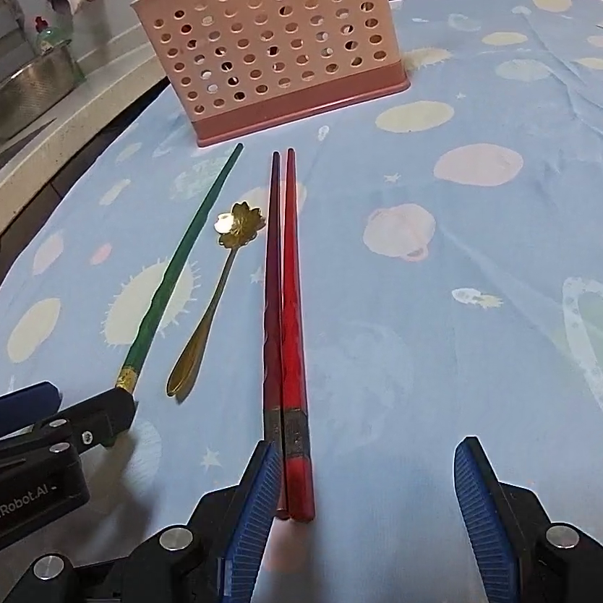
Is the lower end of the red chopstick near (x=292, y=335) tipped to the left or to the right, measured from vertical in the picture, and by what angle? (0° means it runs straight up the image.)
1° right
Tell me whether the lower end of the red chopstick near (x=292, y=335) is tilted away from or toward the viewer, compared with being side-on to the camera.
Toward
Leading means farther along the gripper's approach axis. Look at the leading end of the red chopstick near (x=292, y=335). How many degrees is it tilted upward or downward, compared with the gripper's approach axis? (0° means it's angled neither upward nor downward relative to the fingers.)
36° up
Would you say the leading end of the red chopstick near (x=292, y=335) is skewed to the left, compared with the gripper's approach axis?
Yes
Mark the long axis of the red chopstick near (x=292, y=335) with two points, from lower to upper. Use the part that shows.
(x=301, y=521) and (x=292, y=148)
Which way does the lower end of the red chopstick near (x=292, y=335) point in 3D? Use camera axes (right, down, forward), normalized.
[0.03, 0.71, -0.71]
